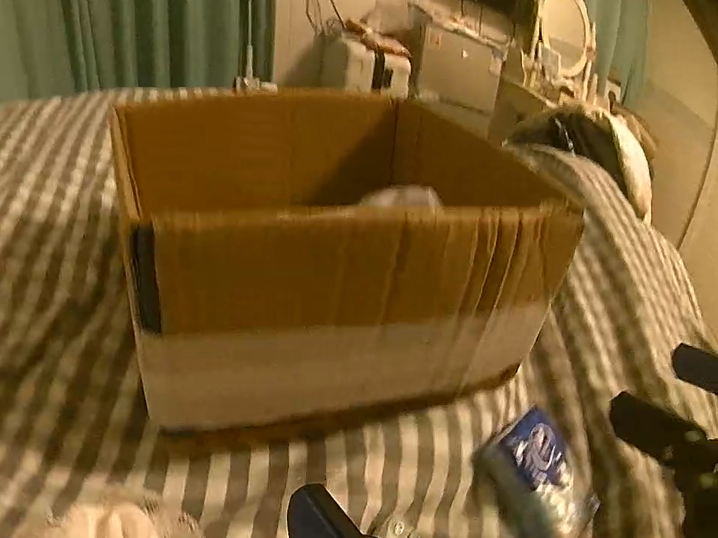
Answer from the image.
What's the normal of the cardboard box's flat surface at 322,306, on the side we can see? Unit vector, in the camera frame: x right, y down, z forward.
(0.42, 0.53, -0.74)
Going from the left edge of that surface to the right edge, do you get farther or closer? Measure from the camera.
Farther
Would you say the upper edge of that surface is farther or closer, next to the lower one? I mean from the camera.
Closer
